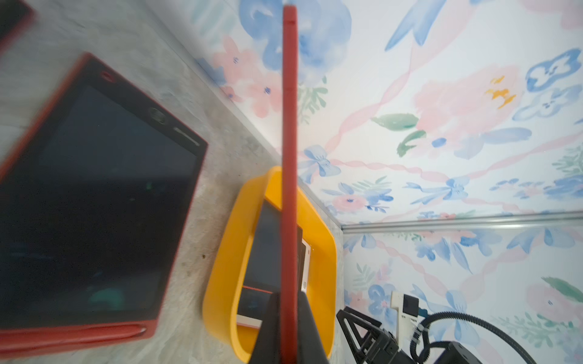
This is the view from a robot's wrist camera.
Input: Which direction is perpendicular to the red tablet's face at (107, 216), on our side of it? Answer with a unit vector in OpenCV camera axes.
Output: x=0.88, y=-0.15, z=-0.46
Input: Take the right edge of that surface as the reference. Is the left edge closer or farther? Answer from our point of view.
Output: closer
